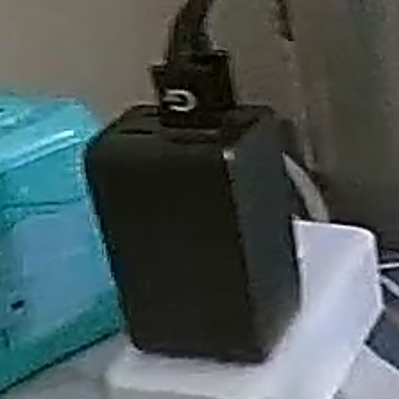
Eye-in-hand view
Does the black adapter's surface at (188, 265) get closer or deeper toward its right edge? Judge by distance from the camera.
Closer.
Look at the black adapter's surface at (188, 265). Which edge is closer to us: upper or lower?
Upper.
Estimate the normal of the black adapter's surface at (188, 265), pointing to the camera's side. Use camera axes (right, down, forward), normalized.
[-0.28, 0.43, -0.86]
